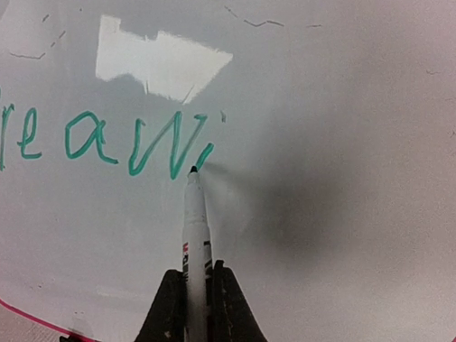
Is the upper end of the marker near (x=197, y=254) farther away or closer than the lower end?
farther away
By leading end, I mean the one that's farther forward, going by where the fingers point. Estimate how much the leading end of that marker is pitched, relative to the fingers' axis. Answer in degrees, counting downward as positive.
8
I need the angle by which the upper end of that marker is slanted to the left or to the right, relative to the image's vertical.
left by 2 degrees
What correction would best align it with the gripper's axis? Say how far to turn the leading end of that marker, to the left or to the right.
turn it right by 1 degree
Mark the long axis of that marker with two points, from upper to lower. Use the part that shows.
(x=194, y=166) and (x=199, y=341)
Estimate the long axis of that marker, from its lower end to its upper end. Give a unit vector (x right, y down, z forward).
(-0.11, -0.45, 0.89)
